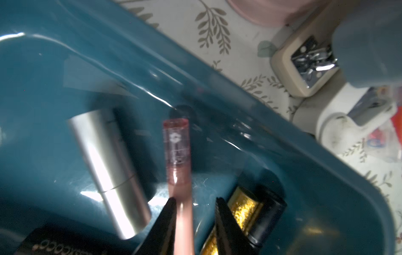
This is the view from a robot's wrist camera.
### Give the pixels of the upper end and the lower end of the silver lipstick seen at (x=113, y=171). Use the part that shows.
(x=89, y=111) and (x=137, y=233)

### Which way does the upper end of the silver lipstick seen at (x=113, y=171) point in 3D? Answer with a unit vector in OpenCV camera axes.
[-0.25, -0.94, -0.23]

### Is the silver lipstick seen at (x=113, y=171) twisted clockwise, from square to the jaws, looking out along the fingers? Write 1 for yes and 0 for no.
0

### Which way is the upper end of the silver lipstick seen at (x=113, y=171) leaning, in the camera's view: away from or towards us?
towards us

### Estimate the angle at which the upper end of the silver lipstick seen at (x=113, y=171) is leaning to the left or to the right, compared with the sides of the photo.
22 degrees to the left

